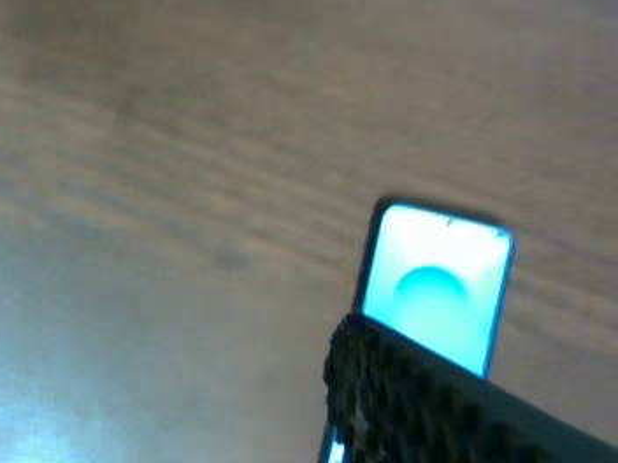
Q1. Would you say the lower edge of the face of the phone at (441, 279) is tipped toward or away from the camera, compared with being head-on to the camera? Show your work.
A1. Normal (right, down, forward): (0.41, 0.09, -0.91)
Result: away from the camera

